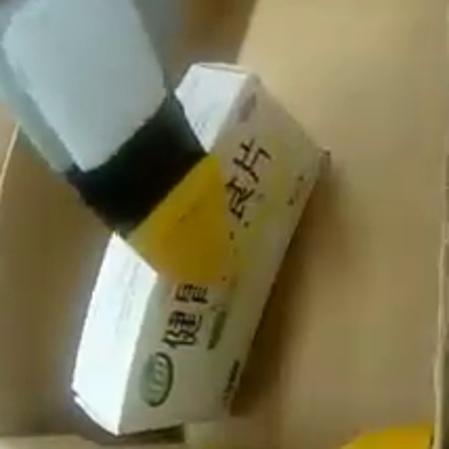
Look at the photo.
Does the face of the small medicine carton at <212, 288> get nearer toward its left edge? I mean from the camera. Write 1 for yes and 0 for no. 1
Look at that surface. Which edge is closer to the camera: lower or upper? upper
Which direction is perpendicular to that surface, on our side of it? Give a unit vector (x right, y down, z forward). x=0.72, y=0.30, z=-0.63
